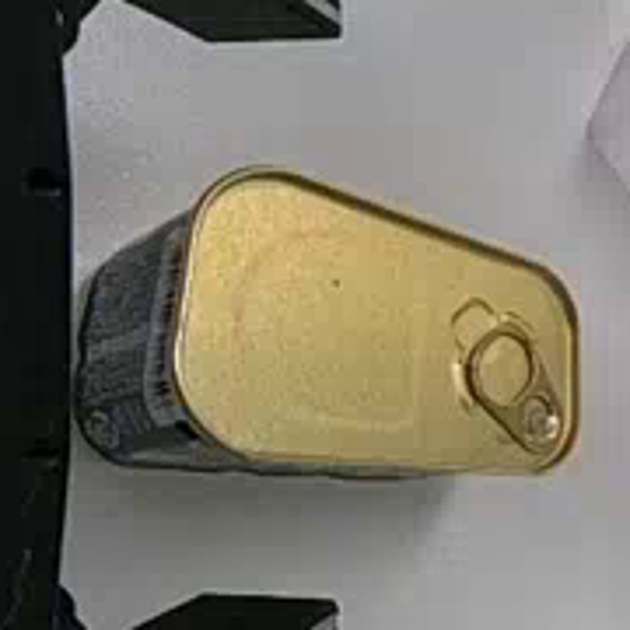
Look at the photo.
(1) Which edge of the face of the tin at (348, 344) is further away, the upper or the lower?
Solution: The upper edge
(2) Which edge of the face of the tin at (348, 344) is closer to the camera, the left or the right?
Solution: The left edge
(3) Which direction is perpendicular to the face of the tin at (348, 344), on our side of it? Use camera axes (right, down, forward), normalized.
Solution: [0.52, -0.18, -0.83]
